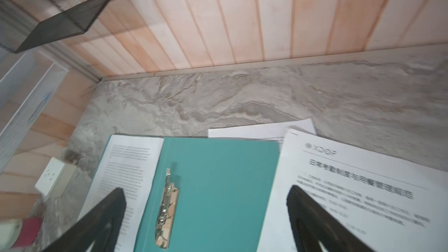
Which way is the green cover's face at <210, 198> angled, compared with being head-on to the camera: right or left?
left
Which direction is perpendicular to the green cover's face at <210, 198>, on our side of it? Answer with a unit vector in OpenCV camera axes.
[-0.28, -0.37, -0.89]
